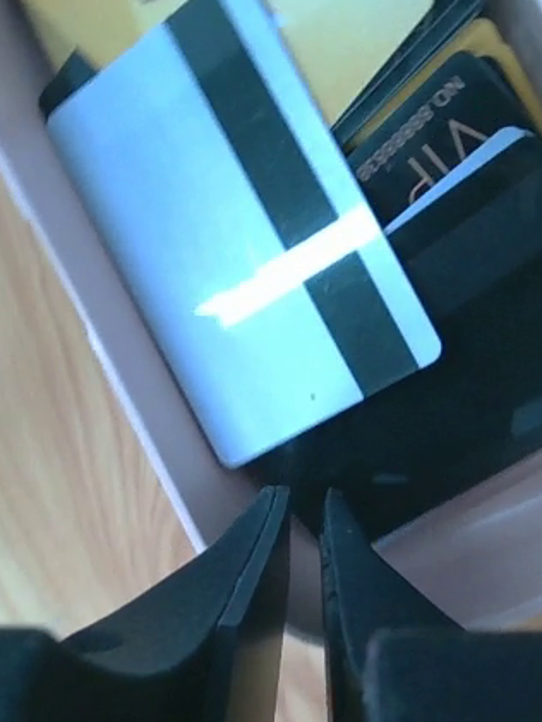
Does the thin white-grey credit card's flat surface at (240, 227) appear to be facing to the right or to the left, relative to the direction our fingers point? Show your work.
Normal (right, down, forward): (-0.33, 0.11, -0.94)
Fingers: (0.06, -0.72, 0.69)
Result: Left

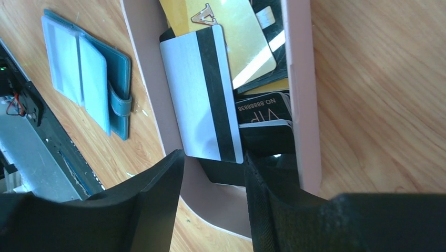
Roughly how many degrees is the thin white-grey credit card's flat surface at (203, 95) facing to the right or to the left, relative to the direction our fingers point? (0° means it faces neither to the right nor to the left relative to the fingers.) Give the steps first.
Normal (right, down, forward): (-0.53, 0.33, -0.78)
Fingers: (0.00, -0.77, 0.64)
Result: Left by 35 degrees

